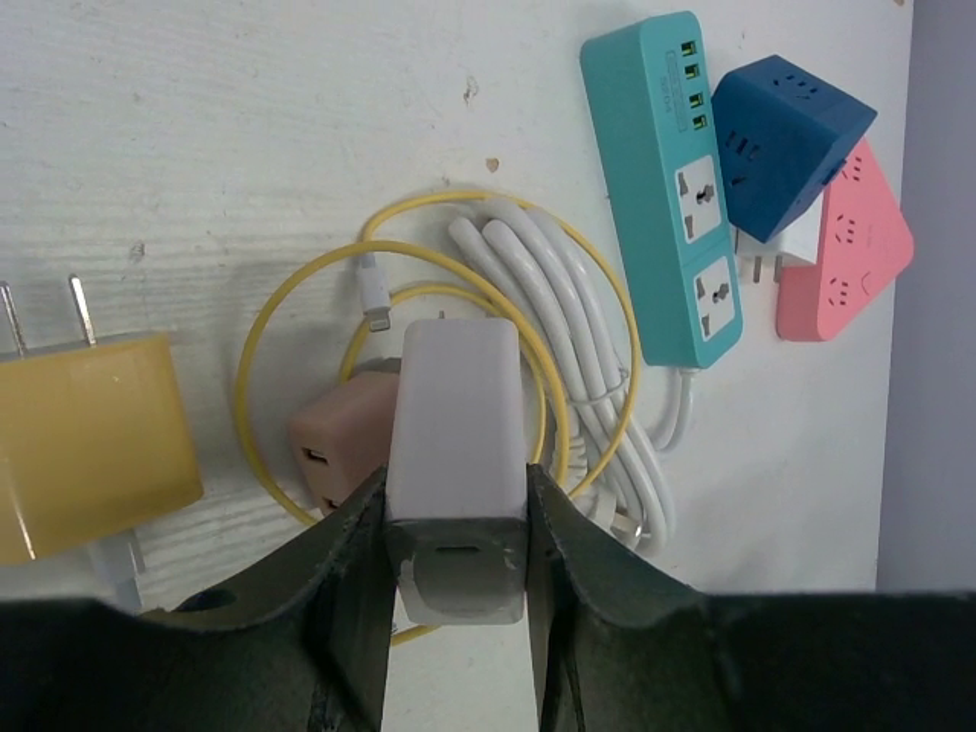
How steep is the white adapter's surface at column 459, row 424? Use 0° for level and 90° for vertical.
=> 60 degrees
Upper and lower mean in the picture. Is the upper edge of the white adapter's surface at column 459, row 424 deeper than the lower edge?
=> yes
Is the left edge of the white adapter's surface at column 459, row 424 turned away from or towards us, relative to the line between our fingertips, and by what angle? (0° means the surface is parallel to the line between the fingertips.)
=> 3 degrees away
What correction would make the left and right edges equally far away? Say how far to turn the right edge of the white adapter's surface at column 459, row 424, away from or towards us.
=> turn it 6 degrees away from us
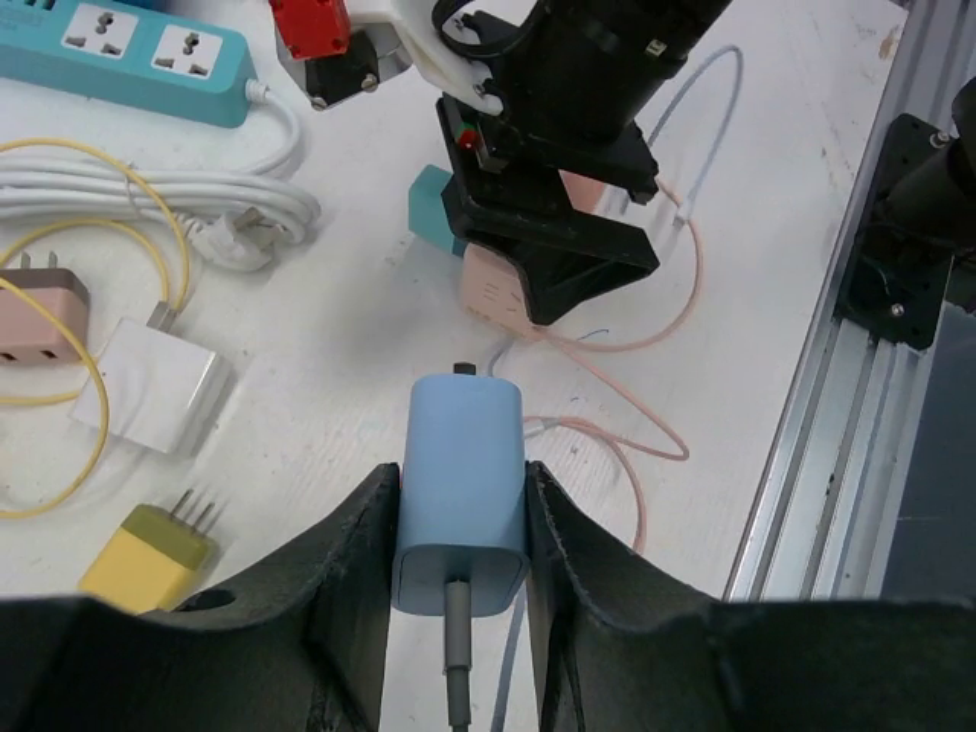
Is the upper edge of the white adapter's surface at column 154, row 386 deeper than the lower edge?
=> yes
